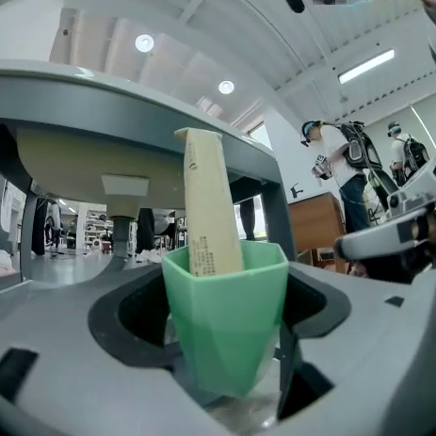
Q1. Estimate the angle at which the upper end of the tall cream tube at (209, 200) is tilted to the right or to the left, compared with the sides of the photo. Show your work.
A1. Ends: upper (202, 127); lower (218, 275)
Result: Left by 6 degrees

